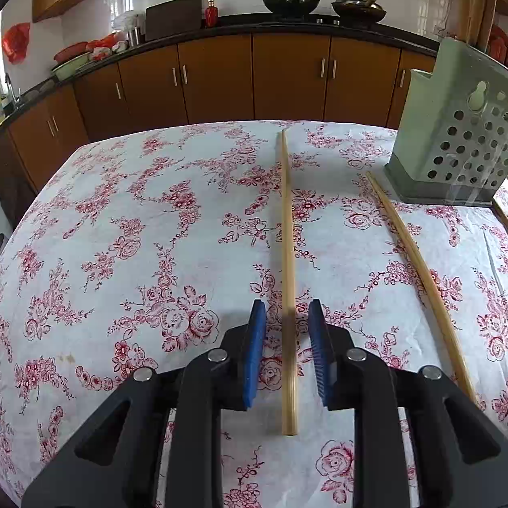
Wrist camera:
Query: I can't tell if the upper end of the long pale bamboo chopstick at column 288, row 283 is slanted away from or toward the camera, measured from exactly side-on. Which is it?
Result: Away.
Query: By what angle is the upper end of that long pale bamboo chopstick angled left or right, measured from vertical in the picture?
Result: 1 degree left.
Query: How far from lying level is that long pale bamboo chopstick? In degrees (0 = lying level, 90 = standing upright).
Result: 0 degrees.
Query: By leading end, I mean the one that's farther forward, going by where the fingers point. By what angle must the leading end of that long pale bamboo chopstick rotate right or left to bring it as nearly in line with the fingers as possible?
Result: Turn it 1 degree right.
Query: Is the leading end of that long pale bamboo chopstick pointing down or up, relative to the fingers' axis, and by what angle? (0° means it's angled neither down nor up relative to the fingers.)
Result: 36 degrees up.
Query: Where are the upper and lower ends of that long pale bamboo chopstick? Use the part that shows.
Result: column 285, row 129 and column 291, row 435
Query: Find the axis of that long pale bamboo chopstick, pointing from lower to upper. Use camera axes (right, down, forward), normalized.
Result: (0.07, -0.80, 0.59)
